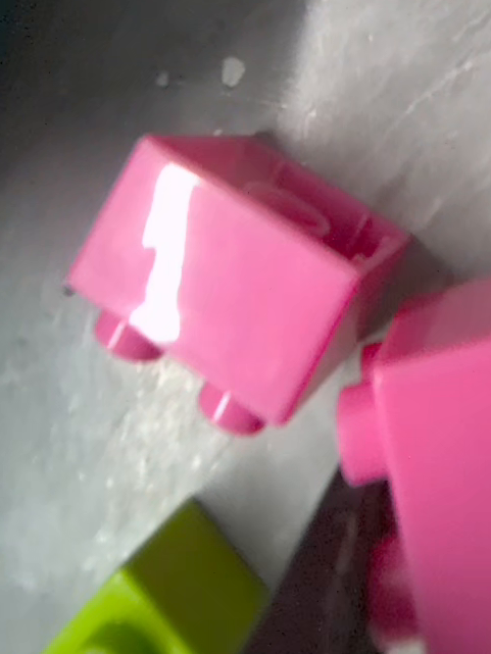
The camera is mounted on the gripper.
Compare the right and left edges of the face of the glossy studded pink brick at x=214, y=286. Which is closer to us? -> The right edge
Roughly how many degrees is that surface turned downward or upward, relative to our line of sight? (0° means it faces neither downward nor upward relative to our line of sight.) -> 11 deg downward
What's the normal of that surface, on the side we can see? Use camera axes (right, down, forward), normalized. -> (-0.39, 0.22, -0.90)
